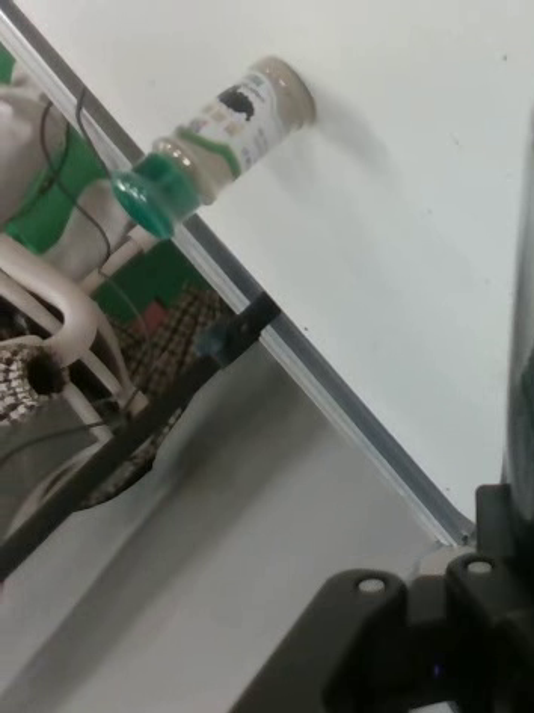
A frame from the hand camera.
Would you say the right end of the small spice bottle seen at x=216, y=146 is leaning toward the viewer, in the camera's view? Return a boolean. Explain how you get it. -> Ends: right x=301, y=79; left x=129, y=214
Axis, left to right (right, down, forward): (0.68, -0.67, 0.28)
Result: false
